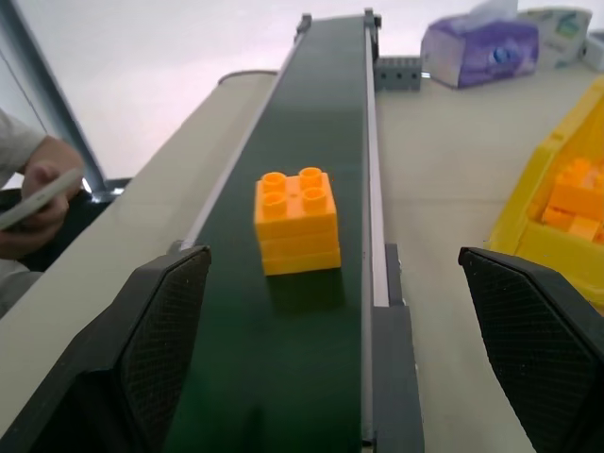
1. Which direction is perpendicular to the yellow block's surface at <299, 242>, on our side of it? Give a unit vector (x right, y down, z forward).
(0.04, 0.55, -0.84)
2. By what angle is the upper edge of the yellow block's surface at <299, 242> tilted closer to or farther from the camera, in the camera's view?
Closer to the camera by 36°
